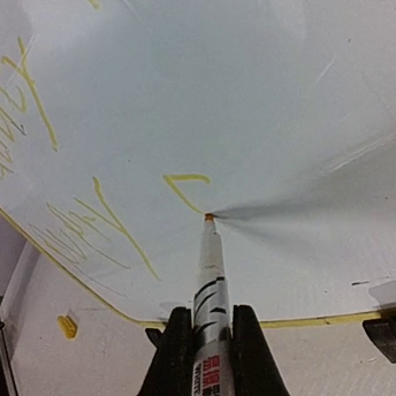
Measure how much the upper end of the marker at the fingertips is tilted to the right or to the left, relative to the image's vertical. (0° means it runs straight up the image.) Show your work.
Ends: upper (212,214); lower (211,395)
Result: 0 deg
